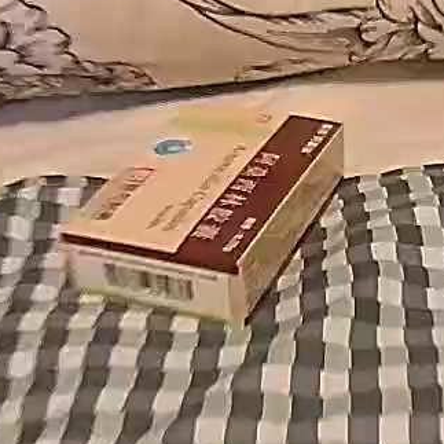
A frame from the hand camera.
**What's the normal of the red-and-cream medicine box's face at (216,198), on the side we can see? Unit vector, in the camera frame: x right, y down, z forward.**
[-0.11, -0.81, -0.58]

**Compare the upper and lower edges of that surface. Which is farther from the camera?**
upper

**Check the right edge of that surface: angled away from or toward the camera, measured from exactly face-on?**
toward

